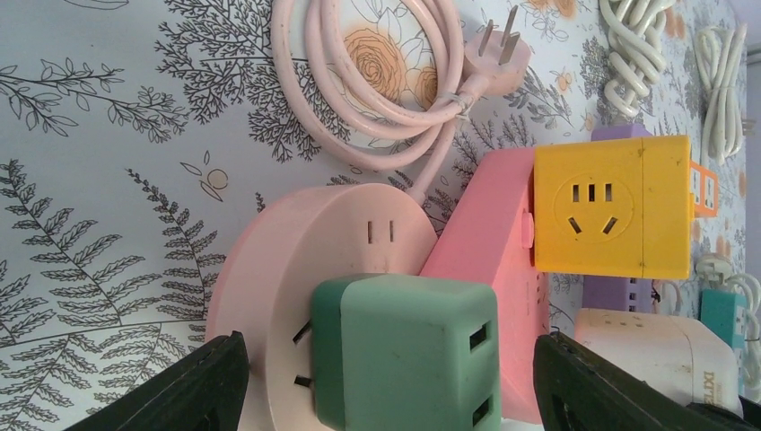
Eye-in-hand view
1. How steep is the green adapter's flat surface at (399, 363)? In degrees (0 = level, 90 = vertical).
69°
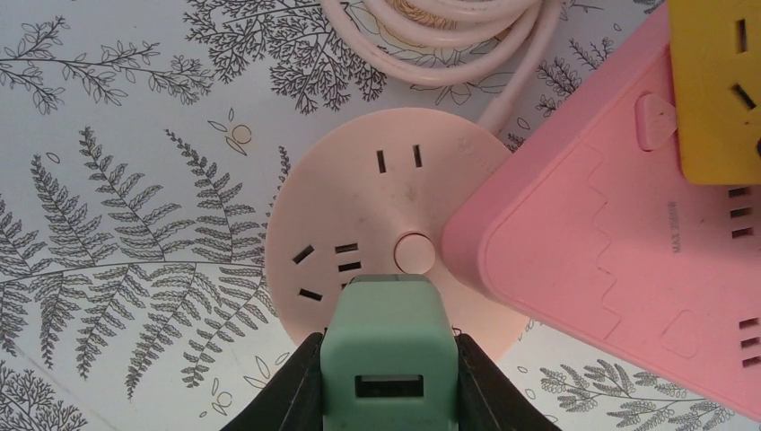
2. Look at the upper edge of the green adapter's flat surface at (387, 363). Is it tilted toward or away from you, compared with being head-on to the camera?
toward
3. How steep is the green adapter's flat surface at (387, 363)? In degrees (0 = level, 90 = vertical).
8°
